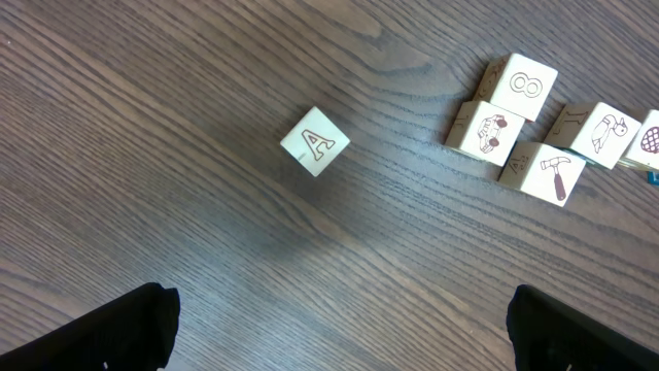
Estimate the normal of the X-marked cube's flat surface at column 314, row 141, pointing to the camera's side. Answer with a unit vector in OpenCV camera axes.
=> (0.01, 0.18, -0.98)
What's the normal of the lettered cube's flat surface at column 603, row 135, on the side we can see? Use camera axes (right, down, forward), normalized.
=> (-0.02, 0.16, -0.99)
